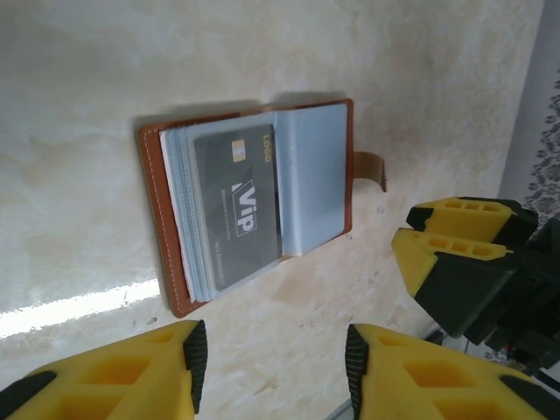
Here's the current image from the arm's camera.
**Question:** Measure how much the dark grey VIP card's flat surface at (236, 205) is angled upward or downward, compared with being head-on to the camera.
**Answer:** downward by 15°

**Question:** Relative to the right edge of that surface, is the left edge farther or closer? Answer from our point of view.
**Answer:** closer

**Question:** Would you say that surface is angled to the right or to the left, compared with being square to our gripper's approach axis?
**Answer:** to the right

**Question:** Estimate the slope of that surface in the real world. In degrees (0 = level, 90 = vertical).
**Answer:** 0°

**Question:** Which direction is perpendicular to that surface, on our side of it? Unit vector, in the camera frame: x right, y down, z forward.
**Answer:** [0.70, 0.21, -0.68]

